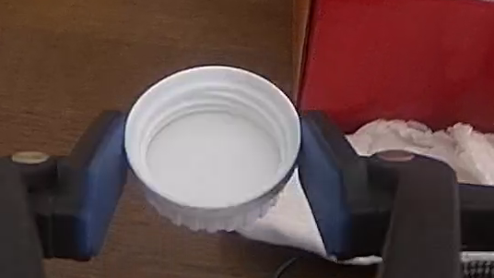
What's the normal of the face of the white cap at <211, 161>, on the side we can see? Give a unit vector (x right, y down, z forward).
(0.03, -0.61, -0.80)
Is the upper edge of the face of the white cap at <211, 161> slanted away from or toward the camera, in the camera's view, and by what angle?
away by 35 degrees
